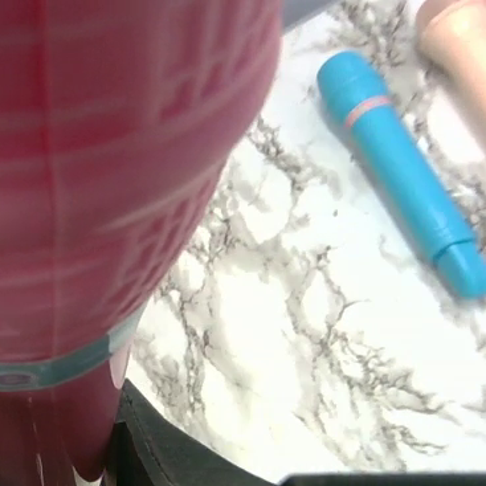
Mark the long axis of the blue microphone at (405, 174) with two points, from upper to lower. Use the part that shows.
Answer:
(332, 56) and (479, 297)
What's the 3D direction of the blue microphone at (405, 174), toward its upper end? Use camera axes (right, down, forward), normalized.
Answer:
(-0.33, -0.82, 0.46)
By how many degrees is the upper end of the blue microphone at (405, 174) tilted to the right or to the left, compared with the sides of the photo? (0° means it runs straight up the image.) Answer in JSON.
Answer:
{"direction": "left", "degrees": 32}
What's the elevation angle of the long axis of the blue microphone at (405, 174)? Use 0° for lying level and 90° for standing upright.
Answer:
5 deg
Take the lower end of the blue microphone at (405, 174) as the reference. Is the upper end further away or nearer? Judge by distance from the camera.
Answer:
further away
